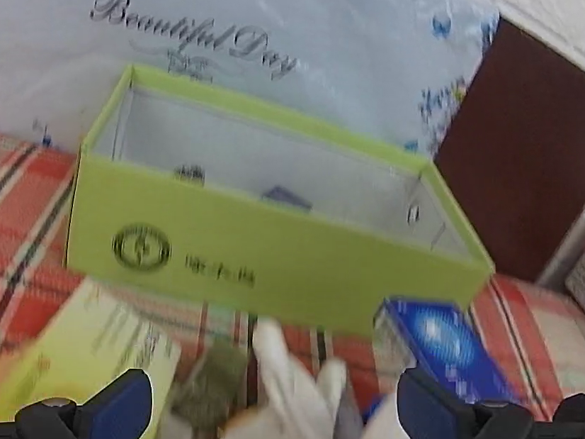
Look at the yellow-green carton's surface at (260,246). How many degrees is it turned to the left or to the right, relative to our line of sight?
2 degrees to the right.
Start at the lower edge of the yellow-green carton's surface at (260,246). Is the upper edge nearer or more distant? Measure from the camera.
Nearer.
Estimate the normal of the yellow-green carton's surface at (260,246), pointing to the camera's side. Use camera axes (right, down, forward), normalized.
[0.07, 0.58, -0.81]
